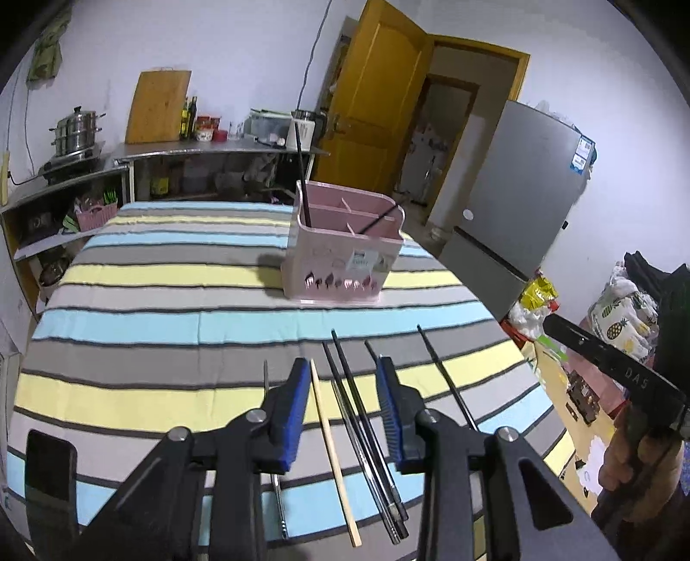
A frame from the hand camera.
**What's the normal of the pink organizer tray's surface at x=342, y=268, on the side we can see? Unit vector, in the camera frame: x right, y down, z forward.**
[0.24, 0.63, -0.73]

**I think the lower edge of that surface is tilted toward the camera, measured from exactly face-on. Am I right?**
No

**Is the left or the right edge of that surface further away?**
The right edge

